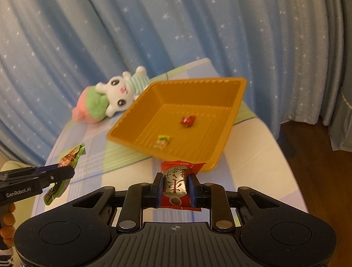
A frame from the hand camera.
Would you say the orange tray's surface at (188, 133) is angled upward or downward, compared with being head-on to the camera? up
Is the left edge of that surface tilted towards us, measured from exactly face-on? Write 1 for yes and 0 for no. 0
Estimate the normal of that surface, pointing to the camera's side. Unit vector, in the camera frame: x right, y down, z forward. (-0.38, -0.65, -0.66)
